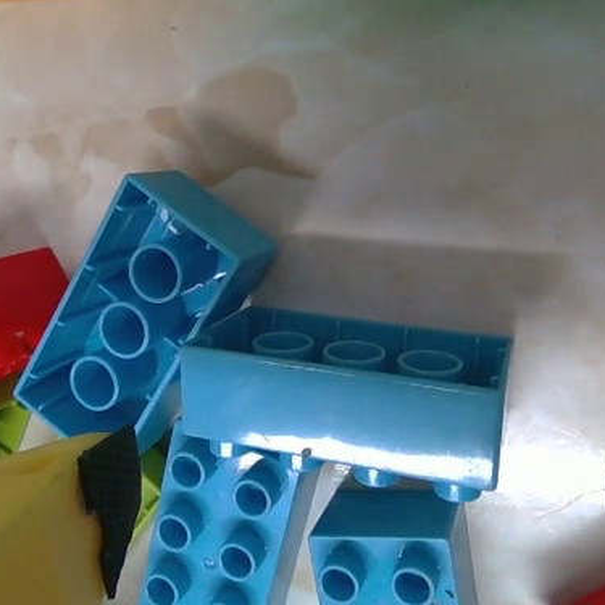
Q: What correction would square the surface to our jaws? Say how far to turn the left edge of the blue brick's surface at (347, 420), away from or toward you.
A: Turn it toward me by 16 deg.
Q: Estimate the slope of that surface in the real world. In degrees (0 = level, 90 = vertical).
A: 1 deg.
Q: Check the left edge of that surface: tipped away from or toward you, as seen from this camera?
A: Away.
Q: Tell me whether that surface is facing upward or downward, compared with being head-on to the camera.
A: Down.
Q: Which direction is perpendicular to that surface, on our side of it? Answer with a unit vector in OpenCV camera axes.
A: x=-0.37, y=0.26, z=-0.89
